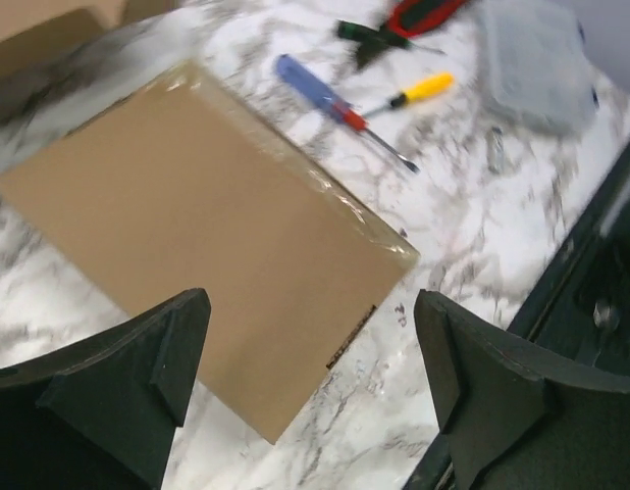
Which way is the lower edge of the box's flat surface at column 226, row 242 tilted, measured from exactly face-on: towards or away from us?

Towards us

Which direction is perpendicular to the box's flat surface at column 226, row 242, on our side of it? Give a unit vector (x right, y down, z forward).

x=0.20, y=-0.36, z=-0.91

